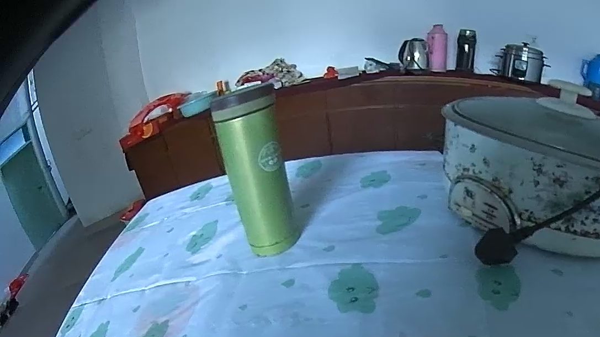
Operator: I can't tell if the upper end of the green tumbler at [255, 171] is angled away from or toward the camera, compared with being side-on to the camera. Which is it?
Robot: Toward the camera
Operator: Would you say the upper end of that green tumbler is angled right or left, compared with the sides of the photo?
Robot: Left
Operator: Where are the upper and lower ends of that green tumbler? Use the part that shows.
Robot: [236, 89] and [279, 252]
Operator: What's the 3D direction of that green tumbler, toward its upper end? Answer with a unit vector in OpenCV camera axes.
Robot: [-0.21, -0.91, -0.35]
